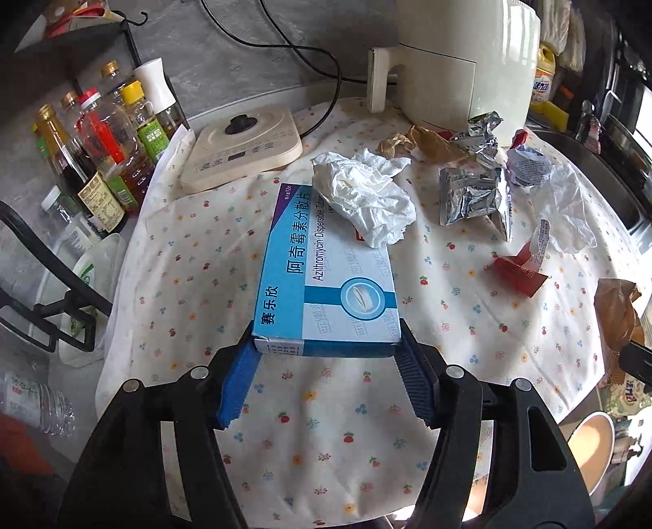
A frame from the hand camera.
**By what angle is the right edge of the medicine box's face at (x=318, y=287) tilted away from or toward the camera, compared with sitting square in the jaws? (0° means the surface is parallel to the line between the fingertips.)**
6° away from the camera

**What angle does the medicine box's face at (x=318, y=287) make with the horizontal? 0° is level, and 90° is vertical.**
14°

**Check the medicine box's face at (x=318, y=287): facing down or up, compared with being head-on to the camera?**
up

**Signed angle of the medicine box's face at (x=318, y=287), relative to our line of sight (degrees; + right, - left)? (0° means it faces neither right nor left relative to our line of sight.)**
6

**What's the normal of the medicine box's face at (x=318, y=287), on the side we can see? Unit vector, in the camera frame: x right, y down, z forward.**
(0.12, -0.58, -0.80)

